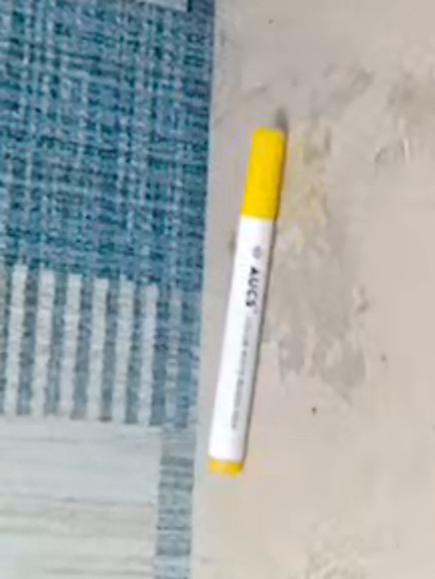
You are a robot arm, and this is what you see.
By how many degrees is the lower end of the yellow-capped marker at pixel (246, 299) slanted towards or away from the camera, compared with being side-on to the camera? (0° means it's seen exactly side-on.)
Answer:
Away by 3°
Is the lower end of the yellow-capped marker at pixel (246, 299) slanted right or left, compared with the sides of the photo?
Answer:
Left
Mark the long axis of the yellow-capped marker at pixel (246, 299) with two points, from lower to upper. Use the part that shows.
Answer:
(222, 472) and (271, 126)
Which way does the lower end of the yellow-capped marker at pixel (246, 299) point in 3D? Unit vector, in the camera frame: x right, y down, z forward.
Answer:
(-0.15, 0.99, 0.04)
